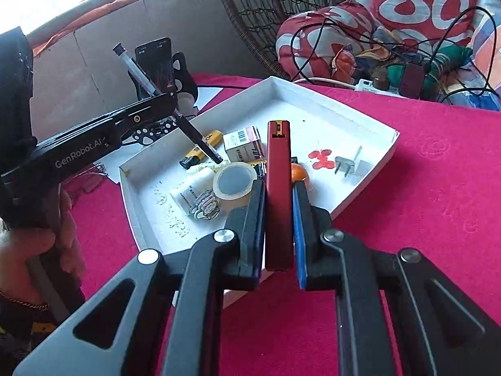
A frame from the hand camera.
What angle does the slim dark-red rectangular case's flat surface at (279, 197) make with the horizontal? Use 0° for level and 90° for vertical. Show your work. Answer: Normal (right, down, forward): x=-0.13, y=-0.45, z=-0.88
Up: x=-0.25, y=-0.60, z=-0.76
Result: 13°
